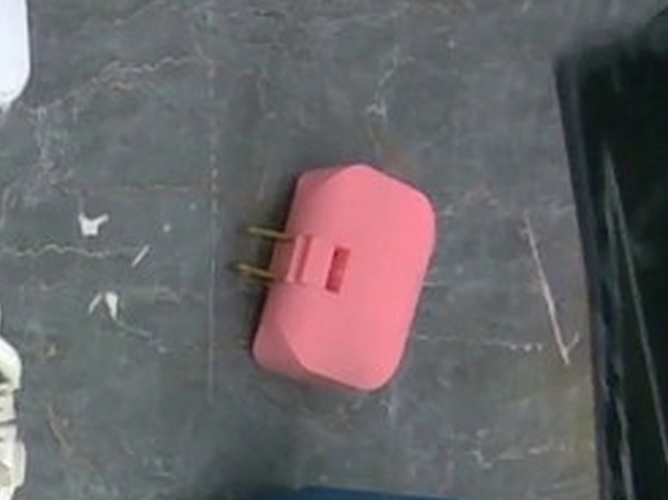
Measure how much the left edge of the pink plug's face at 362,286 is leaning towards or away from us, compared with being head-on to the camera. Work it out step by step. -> Normal (right, down, forward): x=0.79, y=-0.02, z=-0.61
Result: Towards by 53°.
